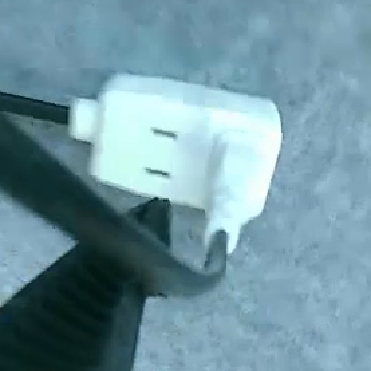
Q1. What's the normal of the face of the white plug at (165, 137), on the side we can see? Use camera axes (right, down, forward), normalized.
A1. x=-0.16, y=0.46, z=-0.87

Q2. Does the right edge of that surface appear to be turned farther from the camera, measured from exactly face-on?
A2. No.

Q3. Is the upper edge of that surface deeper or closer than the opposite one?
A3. Closer.

